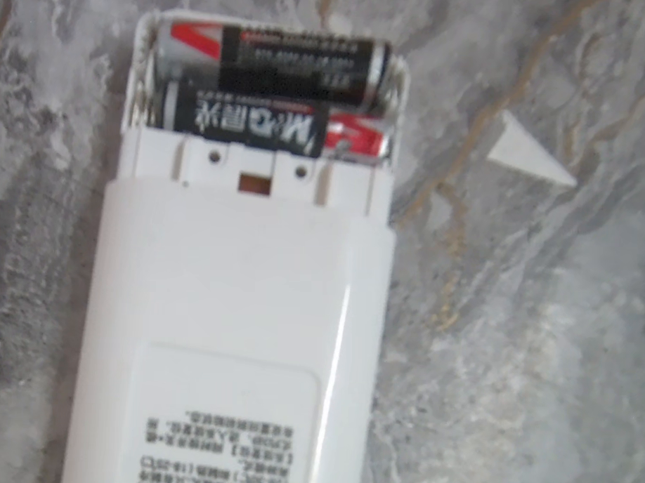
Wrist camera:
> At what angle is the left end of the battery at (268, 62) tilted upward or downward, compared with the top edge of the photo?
8 deg up
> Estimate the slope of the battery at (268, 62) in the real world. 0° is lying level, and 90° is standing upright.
0 deg
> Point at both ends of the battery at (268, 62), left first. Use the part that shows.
(155, 46) and (383, 78)
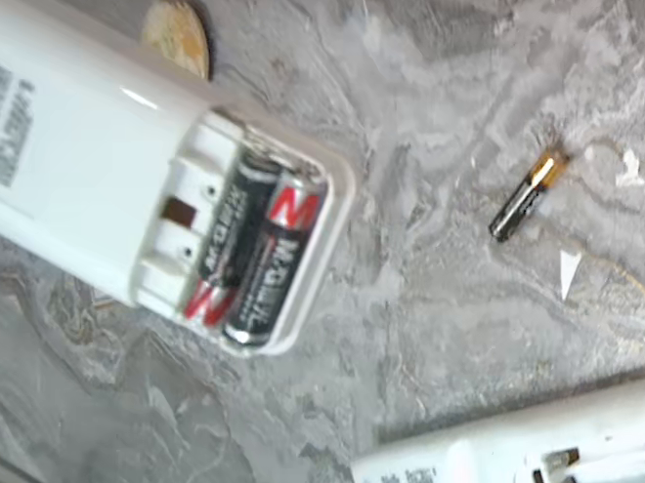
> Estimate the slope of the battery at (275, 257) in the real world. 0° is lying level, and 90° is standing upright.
5 deg
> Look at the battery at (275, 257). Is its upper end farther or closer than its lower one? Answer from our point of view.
Closer
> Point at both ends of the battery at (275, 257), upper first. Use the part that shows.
(305, 174) and (243, 345)
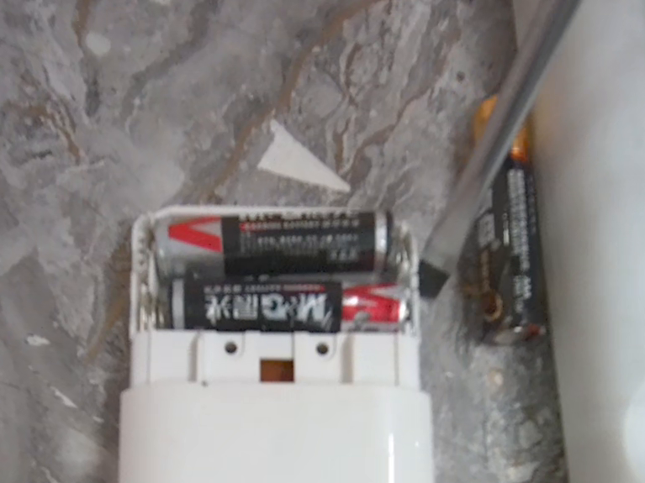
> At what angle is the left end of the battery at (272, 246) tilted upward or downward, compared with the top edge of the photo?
3 deg down
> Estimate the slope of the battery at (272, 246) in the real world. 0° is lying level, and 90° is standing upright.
2 deg
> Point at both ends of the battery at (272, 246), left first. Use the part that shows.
(155, 251) and (390, 240)
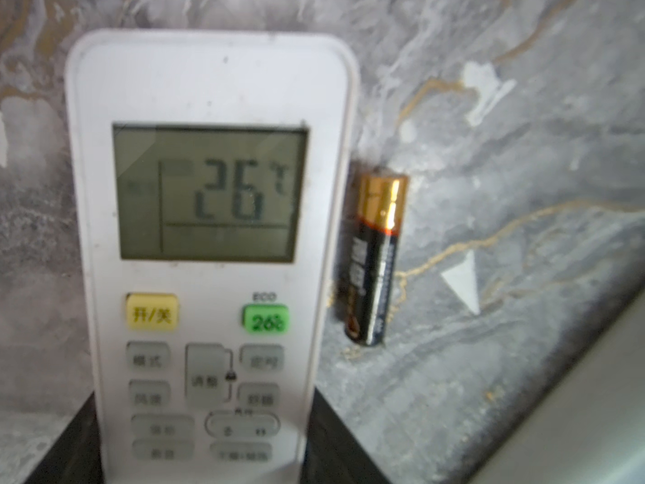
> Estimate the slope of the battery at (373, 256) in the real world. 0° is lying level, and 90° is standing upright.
2 deg
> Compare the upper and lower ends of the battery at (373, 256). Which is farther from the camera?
Lower
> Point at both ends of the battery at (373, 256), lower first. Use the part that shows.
(361, 344) and (385, 169)
